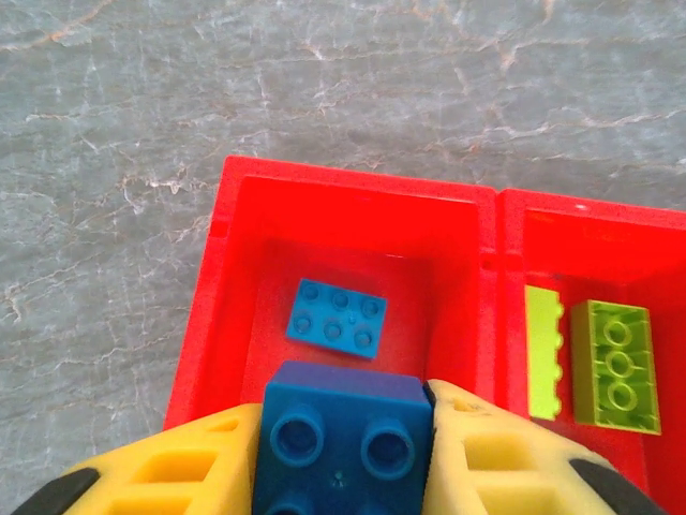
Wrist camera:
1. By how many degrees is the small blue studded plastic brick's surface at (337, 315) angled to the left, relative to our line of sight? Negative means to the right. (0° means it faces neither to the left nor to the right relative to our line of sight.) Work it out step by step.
Normal (right, down, forward): (0.05, -0.27, -0.96)
Result: -2
